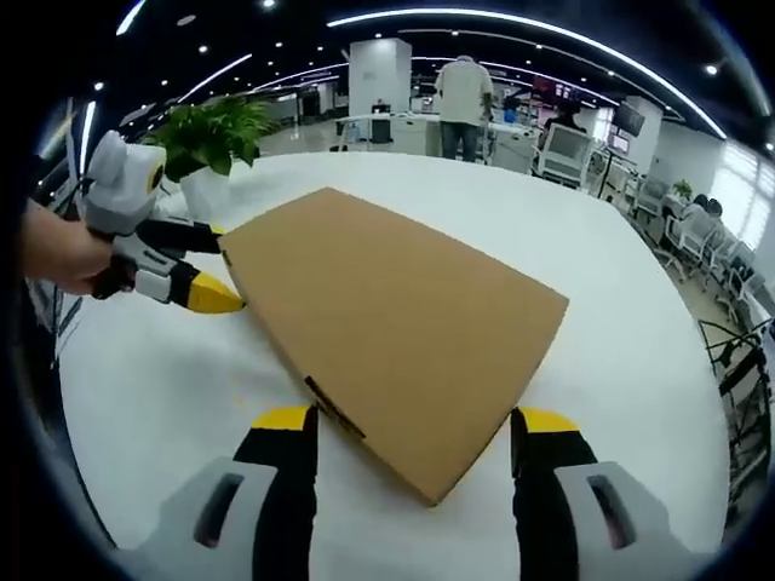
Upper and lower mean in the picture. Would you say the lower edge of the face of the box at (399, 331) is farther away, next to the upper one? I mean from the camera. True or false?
false
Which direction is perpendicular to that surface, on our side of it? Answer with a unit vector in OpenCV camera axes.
(-0.06, -0.72, -0.69)
